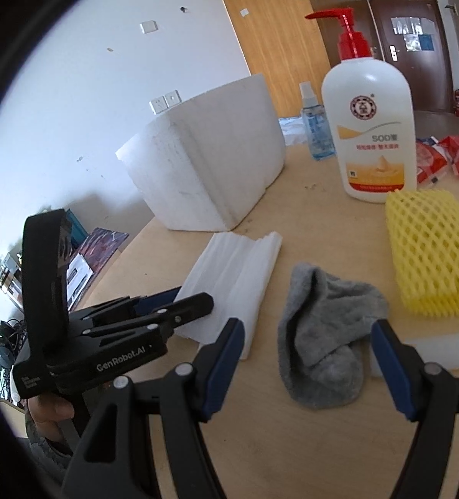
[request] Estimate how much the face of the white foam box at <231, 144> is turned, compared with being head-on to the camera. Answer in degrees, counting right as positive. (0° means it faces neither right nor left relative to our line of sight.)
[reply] 46
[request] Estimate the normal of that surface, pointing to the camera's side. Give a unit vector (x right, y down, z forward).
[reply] (0.71, 0.10, -0.69)
